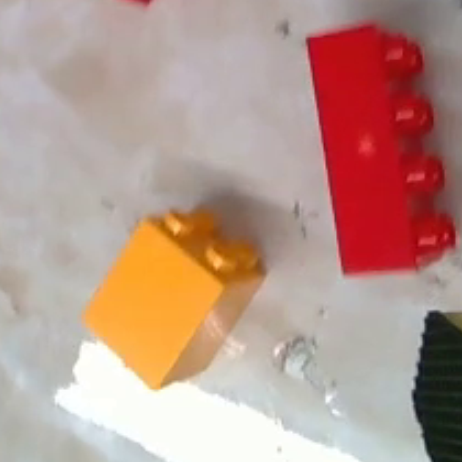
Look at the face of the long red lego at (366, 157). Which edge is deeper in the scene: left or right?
The left edge.
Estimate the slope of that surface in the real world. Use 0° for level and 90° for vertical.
0°.
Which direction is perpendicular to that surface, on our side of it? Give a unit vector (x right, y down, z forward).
x=-0.39, y=0.06, z=-0.92
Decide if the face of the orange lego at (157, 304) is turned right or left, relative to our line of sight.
Left.
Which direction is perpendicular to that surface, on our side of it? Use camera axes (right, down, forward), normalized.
x=-0.40, y=0.06, z=-0.92
